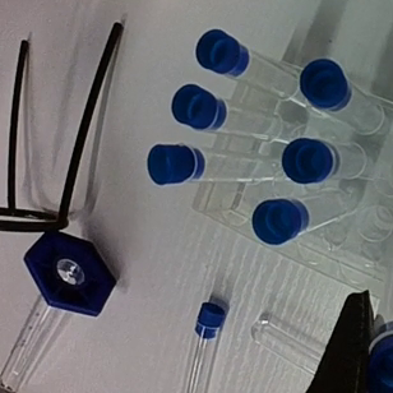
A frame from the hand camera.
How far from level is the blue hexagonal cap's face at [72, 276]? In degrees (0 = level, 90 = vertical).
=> 81 degrees
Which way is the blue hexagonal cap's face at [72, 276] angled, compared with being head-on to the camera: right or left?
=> right
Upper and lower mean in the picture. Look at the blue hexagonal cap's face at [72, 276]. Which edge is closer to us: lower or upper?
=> the lower edge
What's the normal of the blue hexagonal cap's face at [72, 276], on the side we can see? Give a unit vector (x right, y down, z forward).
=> x=0.53, y=-0.65, z=-0.55
